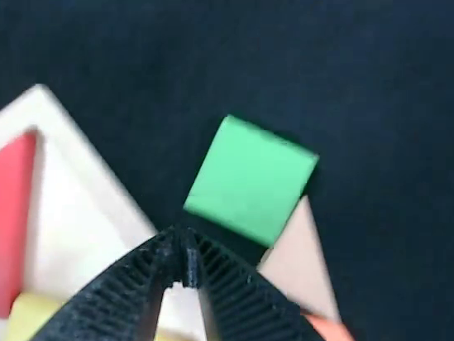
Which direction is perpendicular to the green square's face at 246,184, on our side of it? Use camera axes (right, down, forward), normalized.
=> [0.03, 0.05, -1.00]
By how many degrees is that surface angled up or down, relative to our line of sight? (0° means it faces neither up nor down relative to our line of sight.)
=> 5 degrees down
